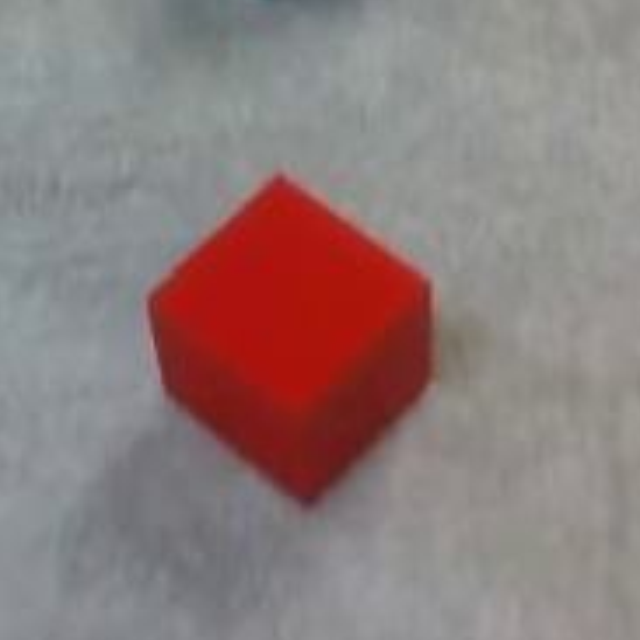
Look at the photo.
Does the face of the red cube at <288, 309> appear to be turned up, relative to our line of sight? yes
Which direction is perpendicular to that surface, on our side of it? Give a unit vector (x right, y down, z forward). (-0.05, -0.46, -0.88)
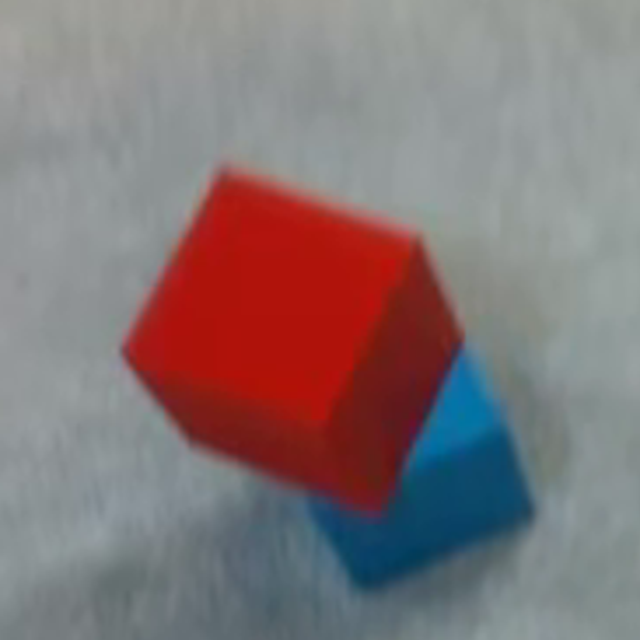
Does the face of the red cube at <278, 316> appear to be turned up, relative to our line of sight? yes
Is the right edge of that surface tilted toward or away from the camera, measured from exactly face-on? toward the camera
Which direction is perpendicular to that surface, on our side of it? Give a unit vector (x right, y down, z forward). (-0.17, -0.44, -0.88)
